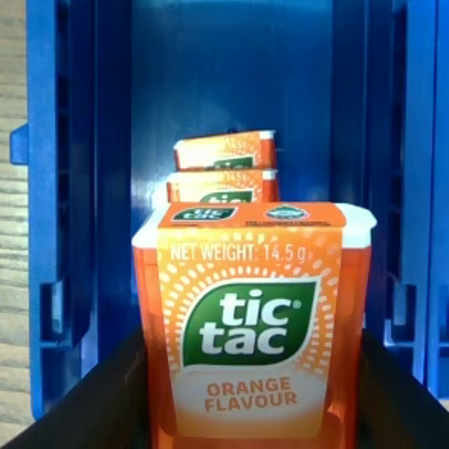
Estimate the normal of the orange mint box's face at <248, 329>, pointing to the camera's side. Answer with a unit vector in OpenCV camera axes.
[-0.03, 0.26, -0.96]
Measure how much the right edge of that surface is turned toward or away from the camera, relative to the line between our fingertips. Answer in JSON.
{"direction": "away", "degrees": 4}
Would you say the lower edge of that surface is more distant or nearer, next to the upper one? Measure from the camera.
more distant
